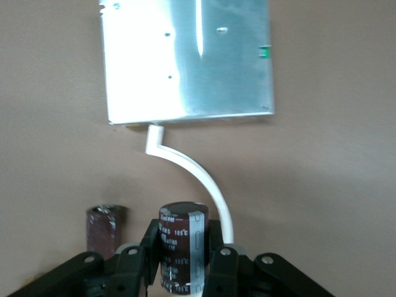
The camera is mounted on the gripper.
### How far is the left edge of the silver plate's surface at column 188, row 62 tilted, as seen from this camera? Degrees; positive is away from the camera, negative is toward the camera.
2

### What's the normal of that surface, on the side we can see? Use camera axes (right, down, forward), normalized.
x=0.00, y=0.04, z=-1.00

